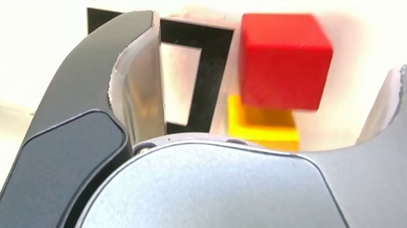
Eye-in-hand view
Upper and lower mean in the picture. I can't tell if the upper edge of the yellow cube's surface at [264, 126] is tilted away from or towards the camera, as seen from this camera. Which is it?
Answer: Away.
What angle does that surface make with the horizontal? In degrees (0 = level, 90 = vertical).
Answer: 79°.
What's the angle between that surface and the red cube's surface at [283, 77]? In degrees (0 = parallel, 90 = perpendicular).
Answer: 79°.
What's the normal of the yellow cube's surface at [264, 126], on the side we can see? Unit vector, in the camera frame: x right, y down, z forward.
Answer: [-0.03, -0.60, -0.80]
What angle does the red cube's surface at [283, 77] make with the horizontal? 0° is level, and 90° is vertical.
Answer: 0°.
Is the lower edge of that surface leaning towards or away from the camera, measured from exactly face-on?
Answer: Away.
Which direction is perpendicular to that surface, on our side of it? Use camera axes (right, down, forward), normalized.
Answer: [-0.06, 0.67, -0.74]
